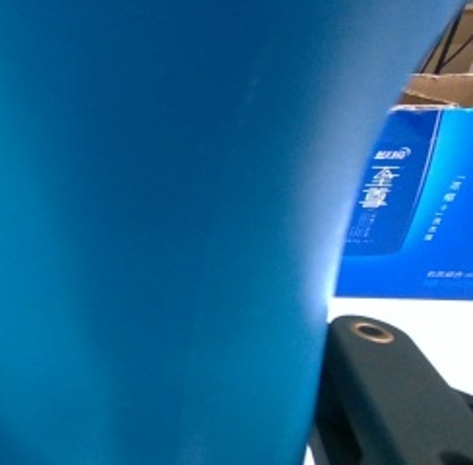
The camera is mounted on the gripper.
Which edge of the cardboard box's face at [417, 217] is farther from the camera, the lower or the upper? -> lower
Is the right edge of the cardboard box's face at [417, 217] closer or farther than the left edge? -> farther
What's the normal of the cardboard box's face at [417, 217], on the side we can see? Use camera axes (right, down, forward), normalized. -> (0.23, 0.54, -0.81)
